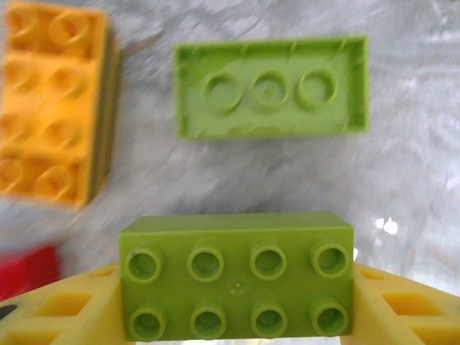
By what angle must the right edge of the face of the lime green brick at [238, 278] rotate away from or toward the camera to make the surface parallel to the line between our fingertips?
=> 0°
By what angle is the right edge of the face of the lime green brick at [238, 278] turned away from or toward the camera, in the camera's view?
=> 0°
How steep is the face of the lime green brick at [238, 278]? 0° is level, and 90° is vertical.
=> 2°
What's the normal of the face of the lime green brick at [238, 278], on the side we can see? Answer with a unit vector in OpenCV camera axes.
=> x=-0.03, y=0.03, z=-1.00
